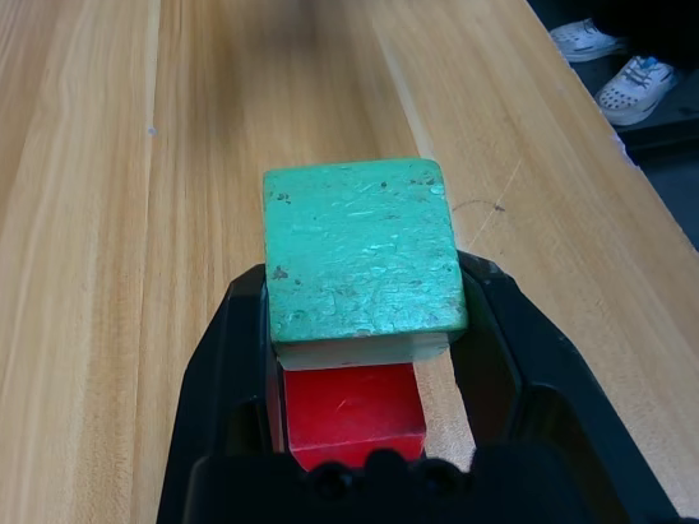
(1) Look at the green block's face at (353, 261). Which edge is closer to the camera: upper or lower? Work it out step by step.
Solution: Normal (right, down, forward): x=0.04, y=-0.37, z=-0.93
Result: Lower
